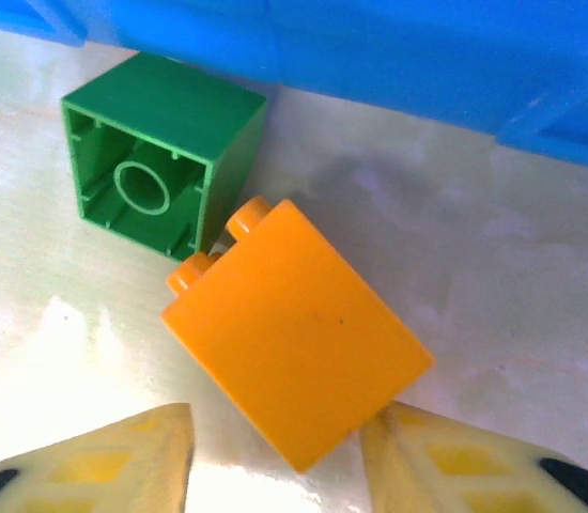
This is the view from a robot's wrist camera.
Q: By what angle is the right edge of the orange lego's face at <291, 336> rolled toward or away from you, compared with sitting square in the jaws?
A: toward by 4 degrees
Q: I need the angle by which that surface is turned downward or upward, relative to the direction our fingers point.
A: up by 25 degrees
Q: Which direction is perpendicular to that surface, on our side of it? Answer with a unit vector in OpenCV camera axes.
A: (-0.02, -0.01, -1.00)
